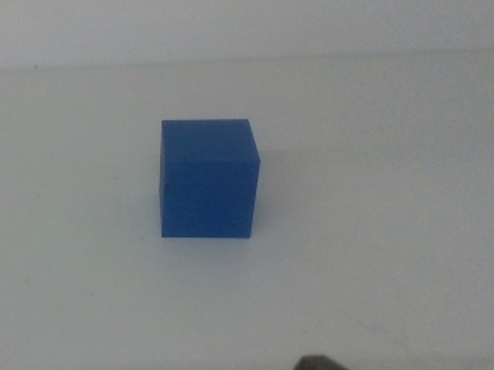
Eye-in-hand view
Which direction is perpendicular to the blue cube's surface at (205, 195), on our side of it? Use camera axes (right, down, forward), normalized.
(0.10, 0.56, -0.82)

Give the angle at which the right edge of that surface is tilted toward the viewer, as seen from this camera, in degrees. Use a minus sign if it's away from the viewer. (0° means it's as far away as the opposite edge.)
-4

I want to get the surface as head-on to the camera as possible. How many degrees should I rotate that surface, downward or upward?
Turn it 35 degrees upward.

